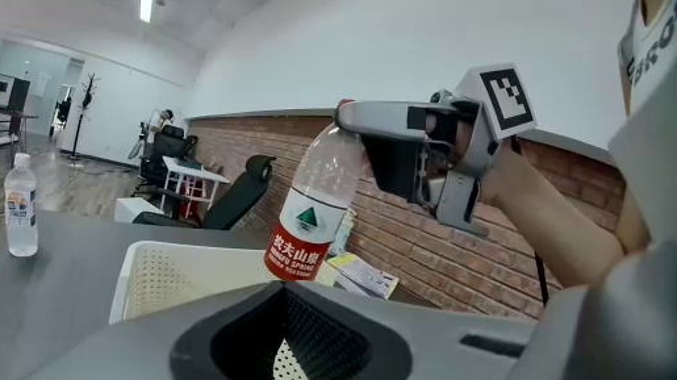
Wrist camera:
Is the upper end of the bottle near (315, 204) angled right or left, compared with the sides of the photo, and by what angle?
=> Right by 24°.
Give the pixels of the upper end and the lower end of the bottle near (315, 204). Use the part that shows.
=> (347, 129) and (281, 278)
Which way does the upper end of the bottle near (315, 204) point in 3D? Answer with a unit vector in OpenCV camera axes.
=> (0.40, -0.92, -0.02)
